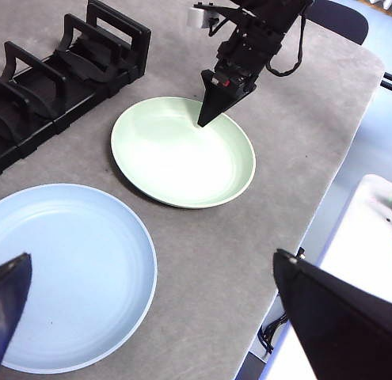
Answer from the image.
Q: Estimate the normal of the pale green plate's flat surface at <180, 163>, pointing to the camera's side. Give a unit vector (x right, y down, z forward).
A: (0.27, -0.58, -0.77)
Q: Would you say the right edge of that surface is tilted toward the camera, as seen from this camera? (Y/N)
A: N
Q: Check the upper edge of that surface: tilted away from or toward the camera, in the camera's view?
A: Away from the camera
